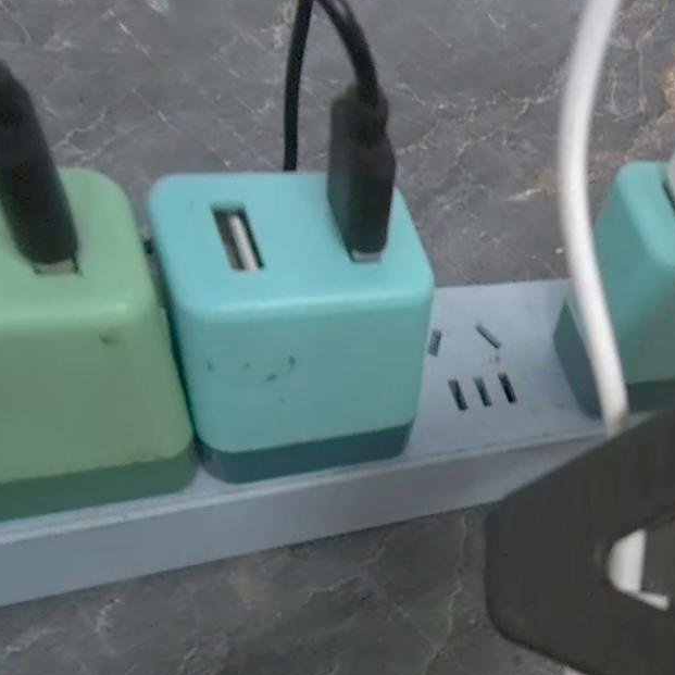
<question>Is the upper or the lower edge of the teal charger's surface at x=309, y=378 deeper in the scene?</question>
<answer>lower</answer>
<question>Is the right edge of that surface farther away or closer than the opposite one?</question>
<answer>farther away</answer>
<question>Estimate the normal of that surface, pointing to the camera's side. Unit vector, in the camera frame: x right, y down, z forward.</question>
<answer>[0.25, 0.73, -0.64]</answer>
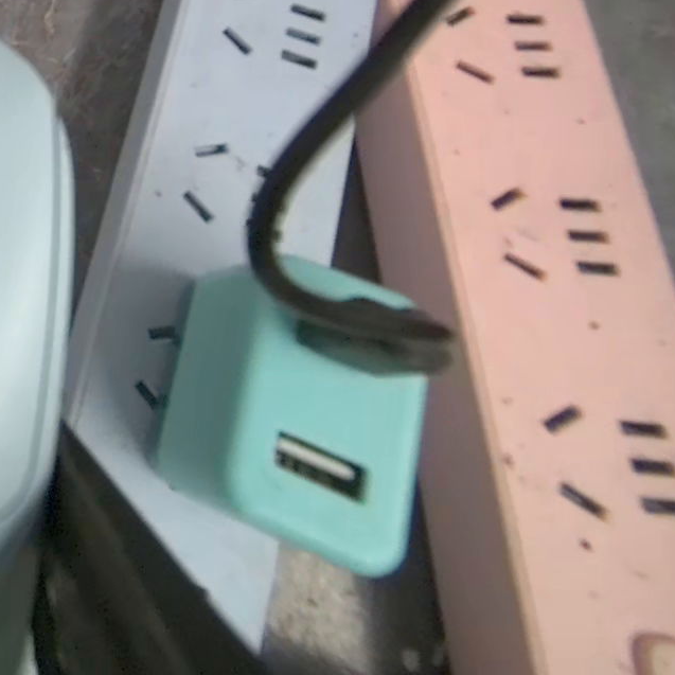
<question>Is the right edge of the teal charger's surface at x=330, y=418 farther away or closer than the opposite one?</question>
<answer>farther away</answer>
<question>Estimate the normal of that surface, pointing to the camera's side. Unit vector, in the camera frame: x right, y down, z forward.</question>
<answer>[0.39, -0.04, -0.92]</answer>
